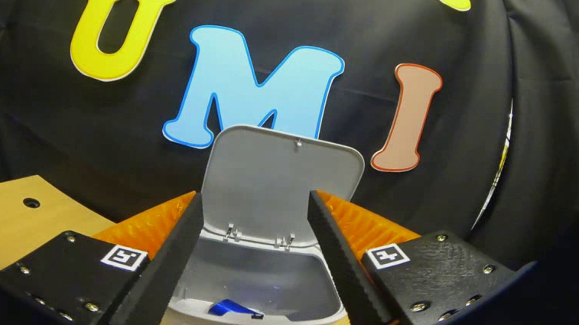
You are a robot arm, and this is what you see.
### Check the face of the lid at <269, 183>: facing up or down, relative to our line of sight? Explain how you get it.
Normal (right, down, forward): (0.08, 0.41, -0.91)
Result: down

